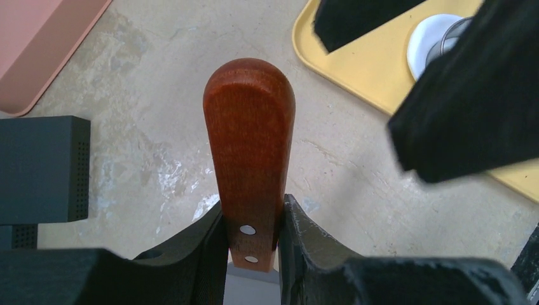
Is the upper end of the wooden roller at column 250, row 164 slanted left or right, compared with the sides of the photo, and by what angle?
1 deg left

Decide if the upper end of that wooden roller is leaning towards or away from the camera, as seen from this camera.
towards

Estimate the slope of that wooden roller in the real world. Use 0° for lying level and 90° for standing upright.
49 deg

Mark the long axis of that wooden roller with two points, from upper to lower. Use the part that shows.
column 248, row 58 and column 252, row 272

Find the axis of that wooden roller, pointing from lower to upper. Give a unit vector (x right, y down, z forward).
[0.03, -0.72, -0.70]

